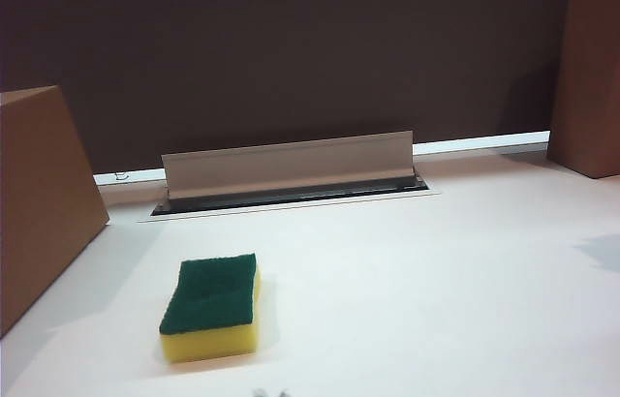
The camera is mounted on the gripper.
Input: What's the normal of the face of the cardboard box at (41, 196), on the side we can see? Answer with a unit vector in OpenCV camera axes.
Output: x=0.99, y=-0.10, z=-0.06
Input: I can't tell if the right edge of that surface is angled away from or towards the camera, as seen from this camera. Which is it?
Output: Away from the camera.
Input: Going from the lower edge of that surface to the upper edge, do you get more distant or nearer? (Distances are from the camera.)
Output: More distant.
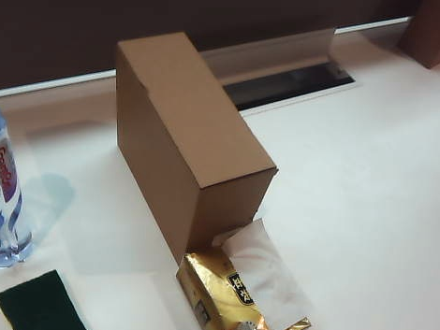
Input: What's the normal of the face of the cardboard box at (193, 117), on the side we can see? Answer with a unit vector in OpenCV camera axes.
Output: x=0.19, y=-0.65, z=-0.73
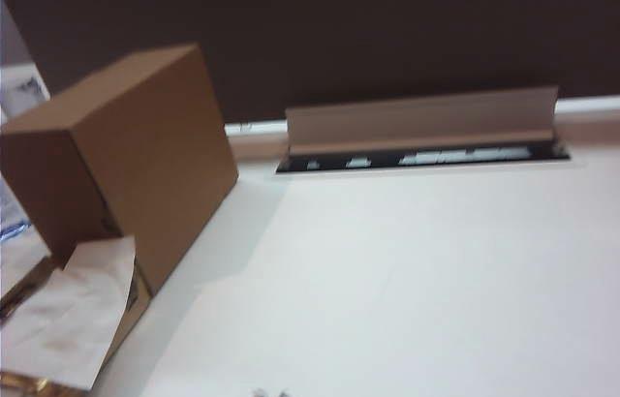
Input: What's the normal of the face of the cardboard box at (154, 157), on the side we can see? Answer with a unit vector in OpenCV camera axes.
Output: x=0.96, y=-0.03, z=-0.29
